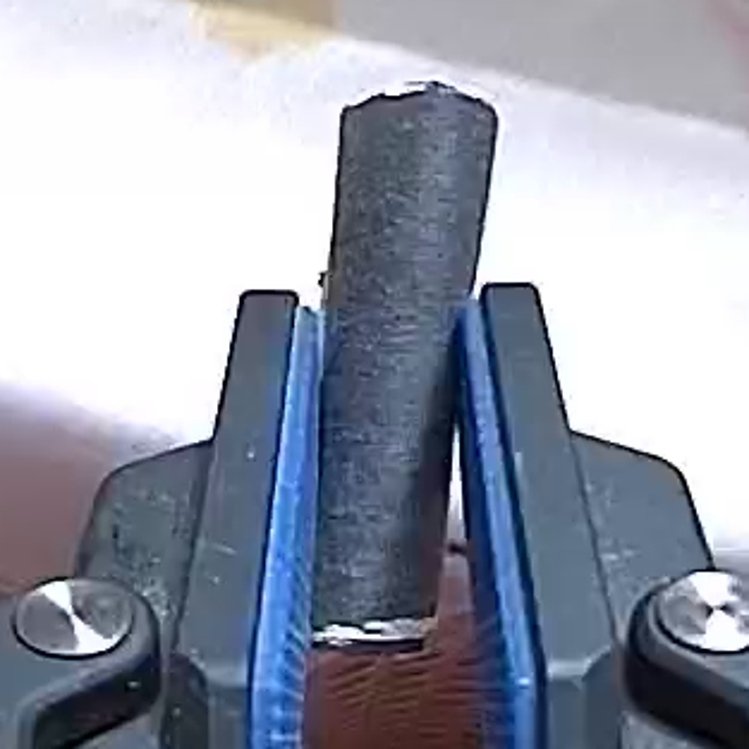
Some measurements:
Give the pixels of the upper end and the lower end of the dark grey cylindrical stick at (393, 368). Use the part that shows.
(416, 84) and (368, 650)
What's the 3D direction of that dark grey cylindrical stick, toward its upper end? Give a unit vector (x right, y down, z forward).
(0.09, -0.98, 0.20)
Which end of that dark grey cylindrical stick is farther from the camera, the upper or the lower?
the upper end
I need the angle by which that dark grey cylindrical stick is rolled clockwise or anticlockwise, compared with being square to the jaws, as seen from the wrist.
clockwise by 7°
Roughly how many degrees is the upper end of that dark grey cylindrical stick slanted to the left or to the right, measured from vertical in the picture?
to the right by 5°
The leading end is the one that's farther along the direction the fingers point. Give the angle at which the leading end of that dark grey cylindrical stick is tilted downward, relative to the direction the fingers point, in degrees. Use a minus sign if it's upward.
-47
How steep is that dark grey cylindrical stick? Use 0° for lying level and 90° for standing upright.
7°
